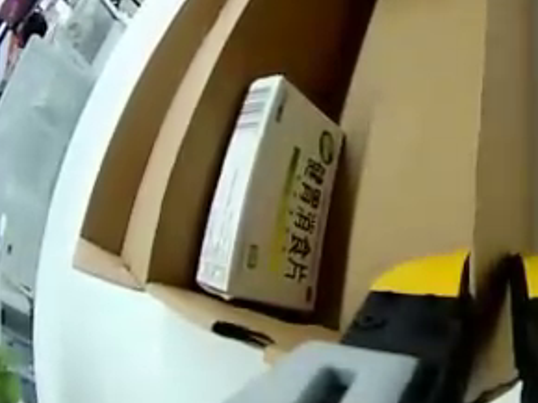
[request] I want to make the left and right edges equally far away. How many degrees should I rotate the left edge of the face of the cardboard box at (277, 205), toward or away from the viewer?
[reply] Turn it 42° away from the viewer.
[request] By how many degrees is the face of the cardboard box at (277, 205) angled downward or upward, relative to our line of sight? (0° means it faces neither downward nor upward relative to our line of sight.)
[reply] 3° down.
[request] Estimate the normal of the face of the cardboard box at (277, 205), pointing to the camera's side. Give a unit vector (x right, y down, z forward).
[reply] [0.66, 0.04, -0.75]
